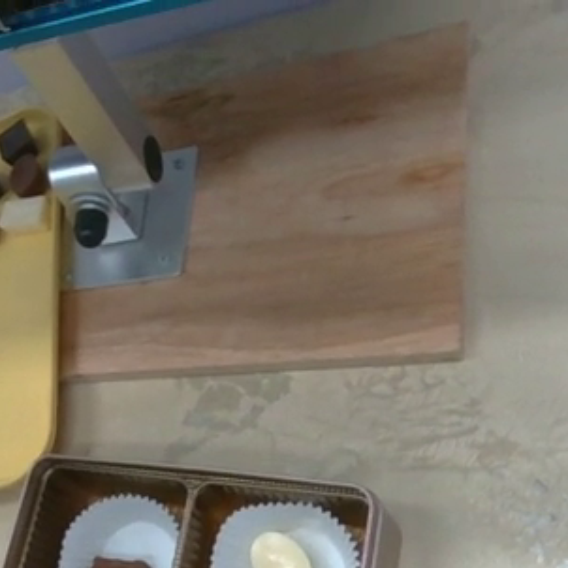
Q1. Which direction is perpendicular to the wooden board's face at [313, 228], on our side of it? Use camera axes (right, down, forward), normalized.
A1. (-0.31, -0.49, -0.81)

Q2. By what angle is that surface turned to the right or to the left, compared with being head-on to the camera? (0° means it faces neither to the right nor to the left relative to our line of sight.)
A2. Left by 20 degrees.

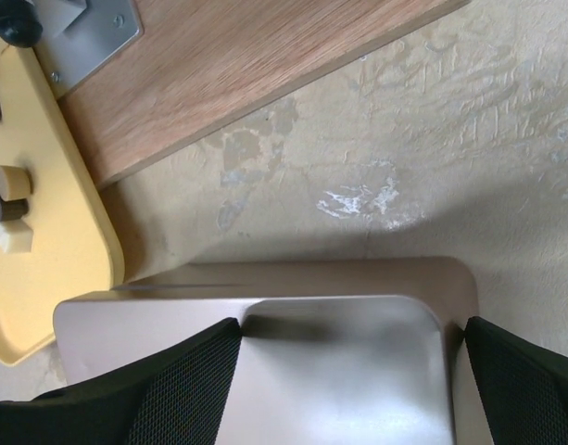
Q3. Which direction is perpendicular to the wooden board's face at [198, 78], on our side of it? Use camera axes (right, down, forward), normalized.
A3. (-0.58, 0.16, -0.80)

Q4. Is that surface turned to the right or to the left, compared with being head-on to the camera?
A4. Left.

